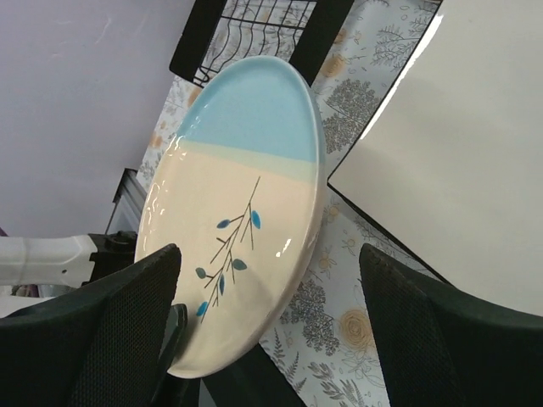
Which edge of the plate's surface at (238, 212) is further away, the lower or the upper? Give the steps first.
Normal (right, down, forward): [-0.74, -0.27, -0.62]
Result: Upper.
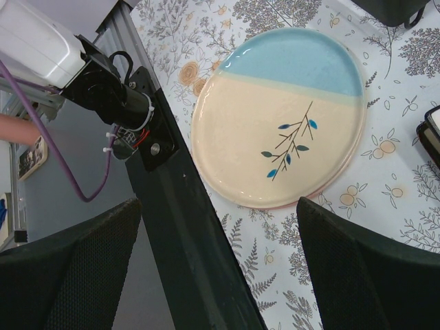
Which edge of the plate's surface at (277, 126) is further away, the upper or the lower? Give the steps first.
Normal (right, down, forward): [-0.57, -0.19, -0.80]
Result: Upper.
